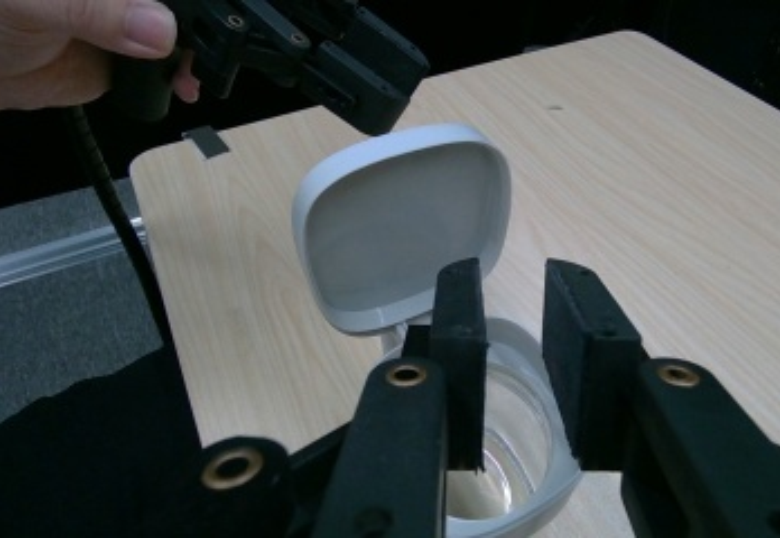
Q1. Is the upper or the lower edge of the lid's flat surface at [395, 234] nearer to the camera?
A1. Upper

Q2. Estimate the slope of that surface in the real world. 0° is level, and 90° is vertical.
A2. 88°

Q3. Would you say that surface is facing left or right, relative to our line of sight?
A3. Right

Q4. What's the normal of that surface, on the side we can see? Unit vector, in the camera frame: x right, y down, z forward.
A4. [0.32, 0.68, -0.66]

